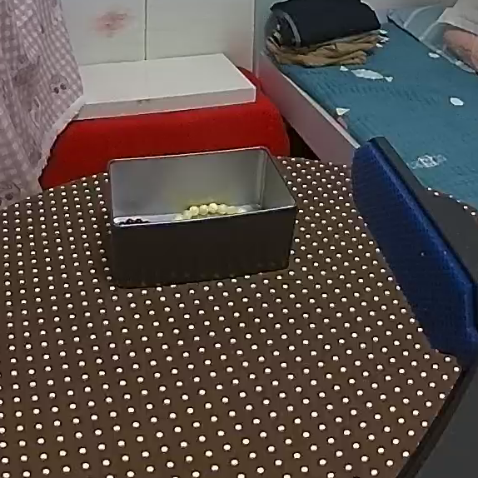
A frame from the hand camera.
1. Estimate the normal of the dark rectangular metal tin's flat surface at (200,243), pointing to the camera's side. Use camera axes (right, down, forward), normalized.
[0.26, 0.64, -0.73]
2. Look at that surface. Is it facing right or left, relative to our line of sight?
Right
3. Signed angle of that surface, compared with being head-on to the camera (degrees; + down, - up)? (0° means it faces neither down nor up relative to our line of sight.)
41
